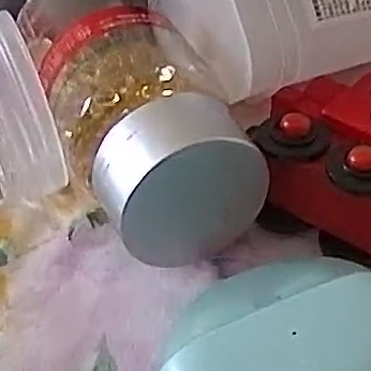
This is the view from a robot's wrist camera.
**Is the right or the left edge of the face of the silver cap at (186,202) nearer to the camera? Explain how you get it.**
Normal (right, down, forward): (0.38, 0.60, -0.71)
Result: left

